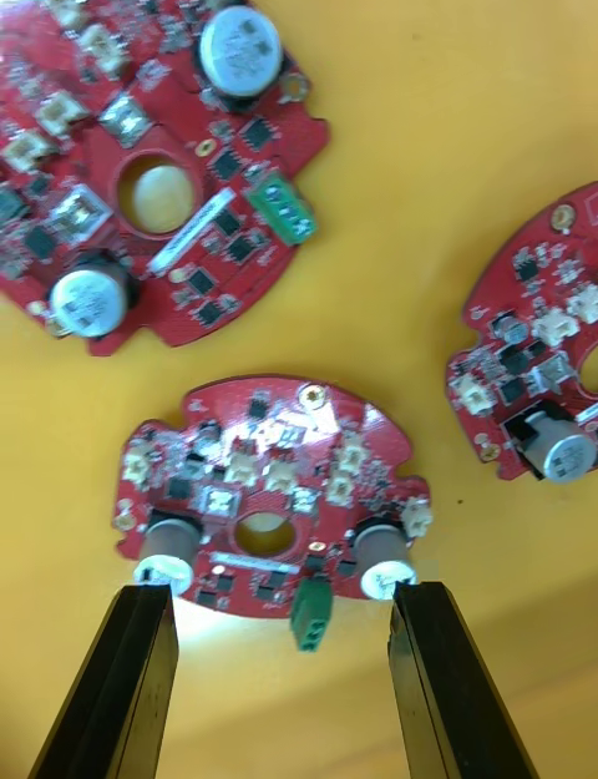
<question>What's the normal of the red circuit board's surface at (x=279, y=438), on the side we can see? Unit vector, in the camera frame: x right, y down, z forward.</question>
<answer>[0.06, 0.44, -0.90]</answer>
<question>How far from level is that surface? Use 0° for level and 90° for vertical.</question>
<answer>7 deg.</answer>
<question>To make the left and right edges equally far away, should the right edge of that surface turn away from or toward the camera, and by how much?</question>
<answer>Turn it 2 deg toward the camera.</answer>
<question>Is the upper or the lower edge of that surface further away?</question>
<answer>The lower edge.</answer>
